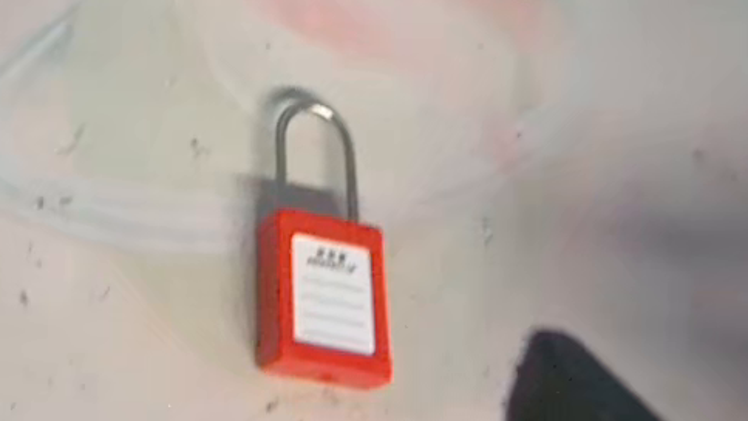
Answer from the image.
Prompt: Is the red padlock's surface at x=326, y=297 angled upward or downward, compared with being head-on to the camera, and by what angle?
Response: up by 13 degrees

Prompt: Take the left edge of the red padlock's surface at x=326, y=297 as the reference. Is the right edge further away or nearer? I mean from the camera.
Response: further away

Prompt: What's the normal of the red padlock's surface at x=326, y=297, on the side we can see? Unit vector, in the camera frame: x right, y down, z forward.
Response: (0.44, -0.27, -0.86)

